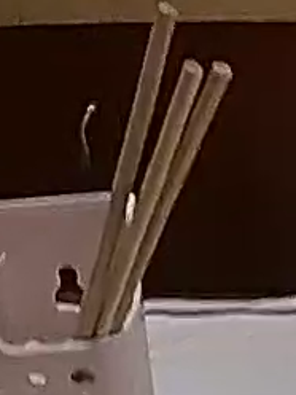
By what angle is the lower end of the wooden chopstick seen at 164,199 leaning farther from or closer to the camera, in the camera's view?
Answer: 41 degrees farther
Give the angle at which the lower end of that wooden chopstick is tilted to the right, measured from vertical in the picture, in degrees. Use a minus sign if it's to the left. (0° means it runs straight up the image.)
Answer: -23
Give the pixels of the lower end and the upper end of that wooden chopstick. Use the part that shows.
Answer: 104,337 and 223,62
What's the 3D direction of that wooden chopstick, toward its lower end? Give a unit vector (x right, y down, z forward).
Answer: [-0.29, 0.70, 0.65]
